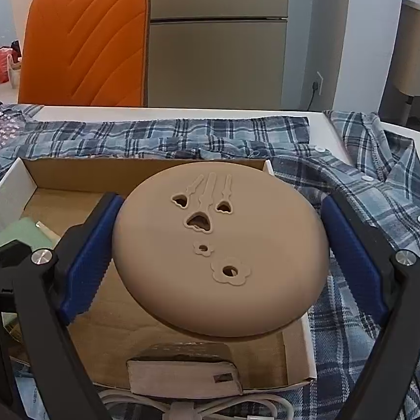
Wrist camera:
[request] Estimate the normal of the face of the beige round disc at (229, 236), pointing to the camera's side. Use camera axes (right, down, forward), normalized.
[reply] [0.06, -0.66, -0.75]
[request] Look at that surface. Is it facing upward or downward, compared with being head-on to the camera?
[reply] up
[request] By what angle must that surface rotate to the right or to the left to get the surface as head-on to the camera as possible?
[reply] turn it left by 7 degrees
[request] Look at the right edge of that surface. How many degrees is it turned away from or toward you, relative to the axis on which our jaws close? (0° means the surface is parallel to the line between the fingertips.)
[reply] away by 5 degrees
